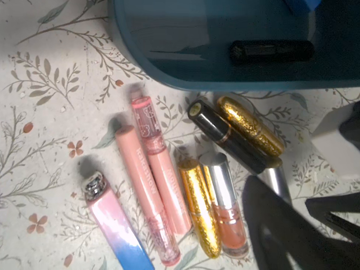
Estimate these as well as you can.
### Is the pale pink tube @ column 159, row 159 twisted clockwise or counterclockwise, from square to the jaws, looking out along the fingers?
Counterclockwise.

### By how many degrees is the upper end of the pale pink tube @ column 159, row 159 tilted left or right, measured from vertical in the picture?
Left by 18°.

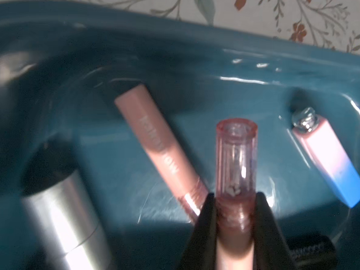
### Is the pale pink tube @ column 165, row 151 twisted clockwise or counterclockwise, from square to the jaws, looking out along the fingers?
Counterclockwise.

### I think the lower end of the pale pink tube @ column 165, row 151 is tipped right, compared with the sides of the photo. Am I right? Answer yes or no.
Yes.

